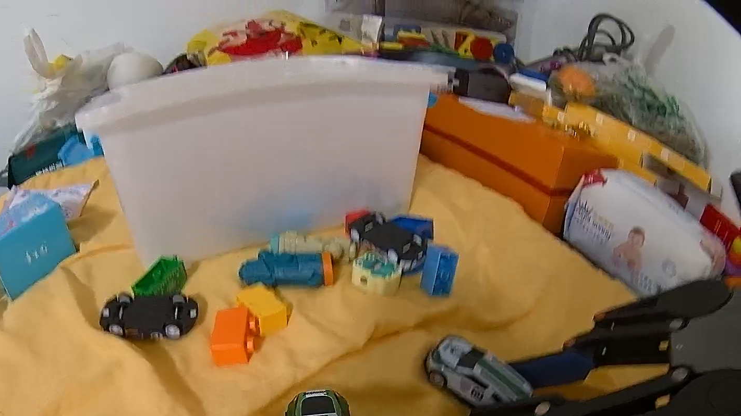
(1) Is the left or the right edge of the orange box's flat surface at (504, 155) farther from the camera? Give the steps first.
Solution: Normal (right, down, forward): [-0.86, 0.11, -0.50]
Result: the left edge
